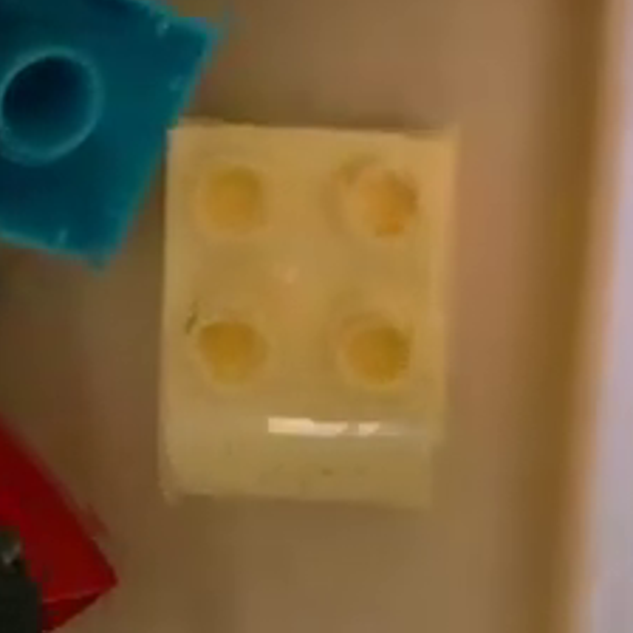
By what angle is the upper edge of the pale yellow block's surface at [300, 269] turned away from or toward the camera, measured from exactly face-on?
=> 7° toward
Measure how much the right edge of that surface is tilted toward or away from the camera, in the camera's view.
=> 5° toward
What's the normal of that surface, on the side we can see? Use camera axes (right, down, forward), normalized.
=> [-0.07, 0.17, -0.98]
